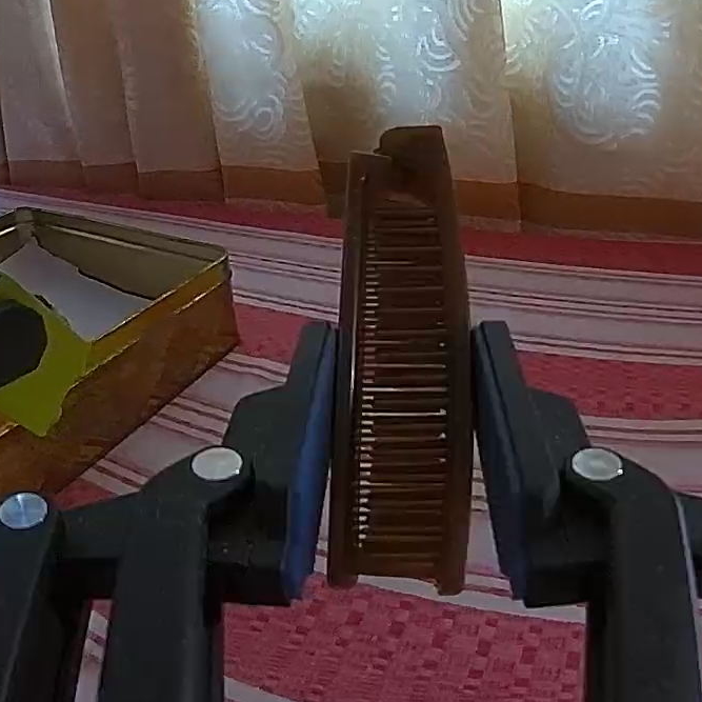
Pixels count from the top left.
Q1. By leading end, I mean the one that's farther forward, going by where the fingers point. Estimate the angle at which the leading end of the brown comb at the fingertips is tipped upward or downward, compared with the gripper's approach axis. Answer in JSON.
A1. {"direction": "up", "degrees": 37}

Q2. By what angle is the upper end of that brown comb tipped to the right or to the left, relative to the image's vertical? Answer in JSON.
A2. {"direction": "left", "degrees": 1}

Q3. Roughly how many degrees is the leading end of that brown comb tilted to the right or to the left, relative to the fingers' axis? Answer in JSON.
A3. {"direction": "left", "degrees": 1}

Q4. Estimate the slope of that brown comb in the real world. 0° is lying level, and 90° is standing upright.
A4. 35 deg

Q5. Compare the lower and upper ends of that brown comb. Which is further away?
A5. upper

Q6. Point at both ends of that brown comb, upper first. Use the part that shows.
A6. (398, 126) and (407, 593)

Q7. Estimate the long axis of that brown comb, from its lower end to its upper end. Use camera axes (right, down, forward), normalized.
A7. x=0.02, y=-0.92, z=0.39

